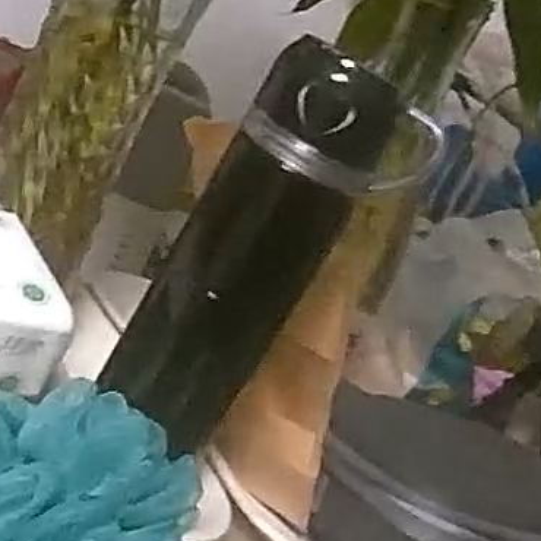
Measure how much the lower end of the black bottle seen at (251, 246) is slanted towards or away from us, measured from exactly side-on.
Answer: 14° away
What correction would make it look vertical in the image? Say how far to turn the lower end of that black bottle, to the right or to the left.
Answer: turn it 33° right
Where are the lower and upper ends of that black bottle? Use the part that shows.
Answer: (131, 425) and (366, 66)
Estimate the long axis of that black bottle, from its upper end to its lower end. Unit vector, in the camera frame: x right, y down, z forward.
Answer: [-0.55, 0.80, 0.23]
